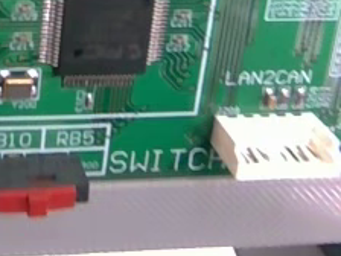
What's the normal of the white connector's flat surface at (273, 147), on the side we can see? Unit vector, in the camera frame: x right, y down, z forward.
[0.40, -0.41, -0.82]
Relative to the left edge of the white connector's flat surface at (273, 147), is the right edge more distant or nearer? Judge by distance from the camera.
More distant.
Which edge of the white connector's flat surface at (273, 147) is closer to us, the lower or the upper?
The lower edge.
